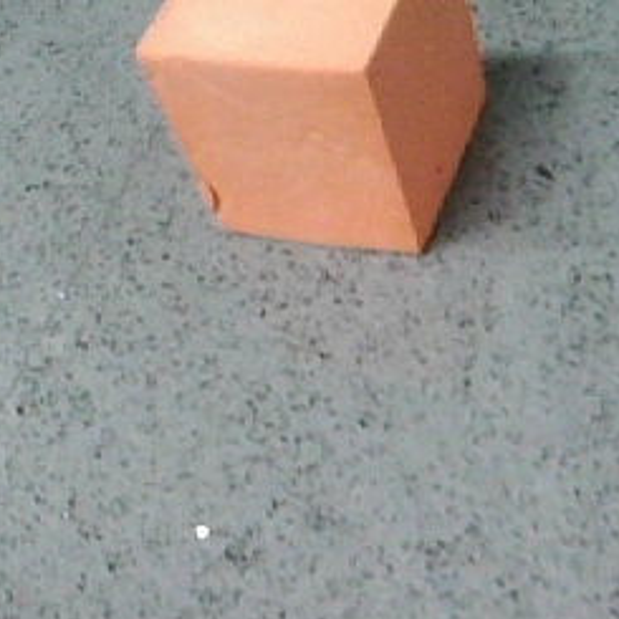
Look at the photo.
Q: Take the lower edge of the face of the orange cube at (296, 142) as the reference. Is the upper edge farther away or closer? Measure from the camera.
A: closer
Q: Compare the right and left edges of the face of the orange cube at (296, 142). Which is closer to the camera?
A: right
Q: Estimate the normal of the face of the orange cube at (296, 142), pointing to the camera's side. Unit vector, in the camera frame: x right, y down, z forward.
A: (-0.39, 0.75, -0.54)
